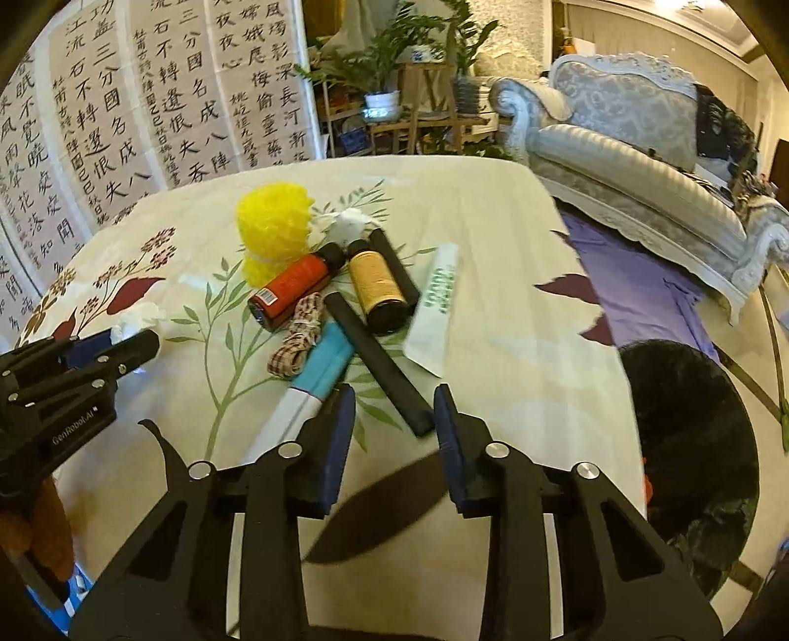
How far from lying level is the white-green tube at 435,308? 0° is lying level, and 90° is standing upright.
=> 2°
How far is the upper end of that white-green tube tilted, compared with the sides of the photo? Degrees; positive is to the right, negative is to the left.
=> 13
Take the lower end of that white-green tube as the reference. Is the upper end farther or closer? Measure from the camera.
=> farther
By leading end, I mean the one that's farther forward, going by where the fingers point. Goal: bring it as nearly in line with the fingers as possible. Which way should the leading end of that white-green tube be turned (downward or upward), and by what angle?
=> turn it 37° down
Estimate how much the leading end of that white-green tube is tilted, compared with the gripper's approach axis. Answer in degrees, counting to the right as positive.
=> 18
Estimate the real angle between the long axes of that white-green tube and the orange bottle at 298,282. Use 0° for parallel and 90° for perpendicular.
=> 19°
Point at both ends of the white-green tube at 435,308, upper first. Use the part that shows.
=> 449,242 and 419,373
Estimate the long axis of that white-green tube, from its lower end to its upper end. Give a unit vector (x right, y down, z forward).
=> (0.25, -0.76, 0.59)
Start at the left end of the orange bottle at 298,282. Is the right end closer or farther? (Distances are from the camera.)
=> farther
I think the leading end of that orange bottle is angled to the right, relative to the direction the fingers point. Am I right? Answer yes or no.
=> yes
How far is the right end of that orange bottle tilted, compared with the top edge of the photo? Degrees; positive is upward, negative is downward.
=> 40
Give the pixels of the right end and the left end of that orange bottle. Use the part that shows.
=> 343,247 and 256,319
